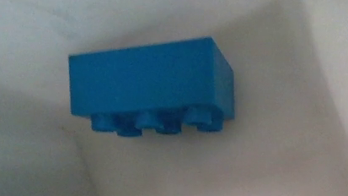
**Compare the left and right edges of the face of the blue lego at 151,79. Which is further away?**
left

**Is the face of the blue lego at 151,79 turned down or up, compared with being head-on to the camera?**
up

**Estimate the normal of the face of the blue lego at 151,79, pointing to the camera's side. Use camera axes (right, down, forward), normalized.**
[-0.30, -0.18, -0.94]

